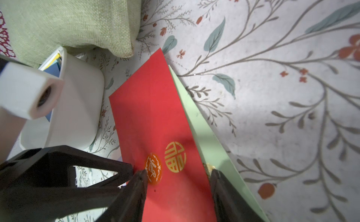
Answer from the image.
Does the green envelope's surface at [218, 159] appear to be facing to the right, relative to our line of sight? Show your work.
Normal (right, down, forward): x=-0.53, y=-0.13, z=-0.83
Result: Nope
